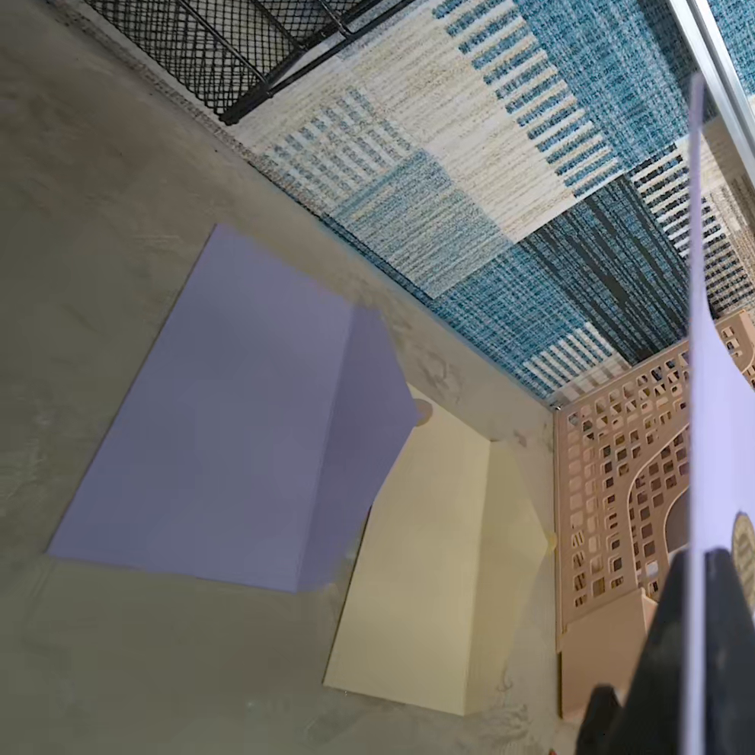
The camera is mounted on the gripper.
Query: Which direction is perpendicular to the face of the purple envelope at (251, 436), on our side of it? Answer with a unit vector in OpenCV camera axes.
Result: [0.64, -0.44, -0.62]
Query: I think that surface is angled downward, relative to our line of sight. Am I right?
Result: no
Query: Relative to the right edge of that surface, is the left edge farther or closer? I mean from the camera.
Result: closer
